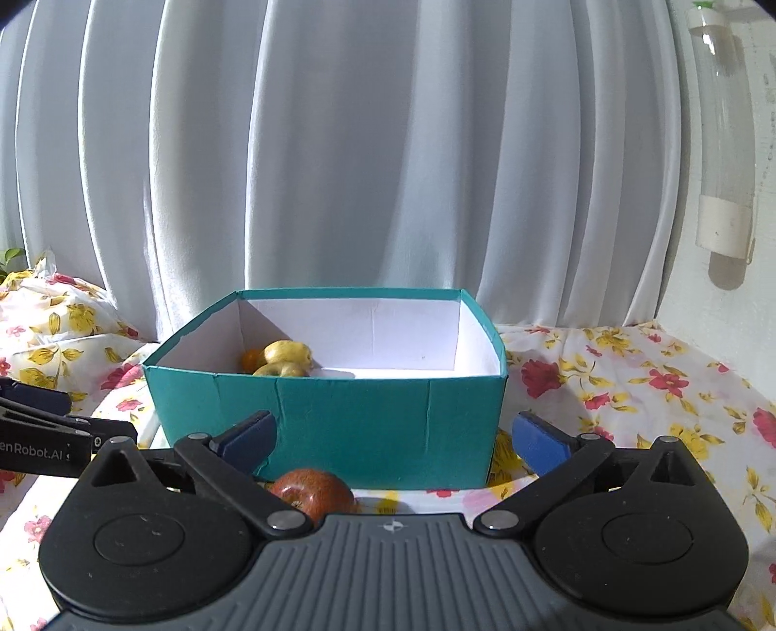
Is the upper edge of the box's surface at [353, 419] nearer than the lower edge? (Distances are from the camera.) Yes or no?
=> Yes.
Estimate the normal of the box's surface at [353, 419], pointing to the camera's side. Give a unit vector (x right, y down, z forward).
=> [-0.02, 0.36, -0.93]
